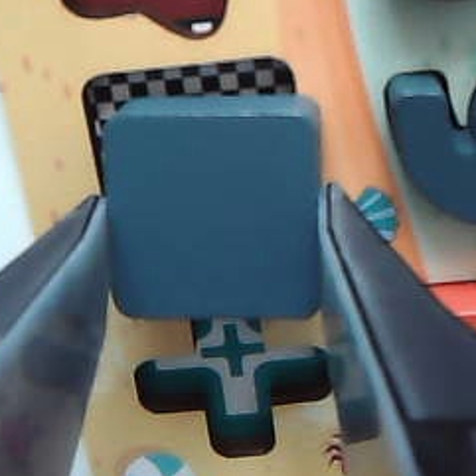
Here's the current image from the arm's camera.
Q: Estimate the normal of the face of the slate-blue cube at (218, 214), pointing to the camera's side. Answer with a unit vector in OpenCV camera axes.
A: x=-0.09, y=0.32, z=-0.94
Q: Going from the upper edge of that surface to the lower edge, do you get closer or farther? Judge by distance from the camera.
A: Farther
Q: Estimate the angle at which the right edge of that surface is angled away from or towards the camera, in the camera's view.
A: Towards the camera by 7°
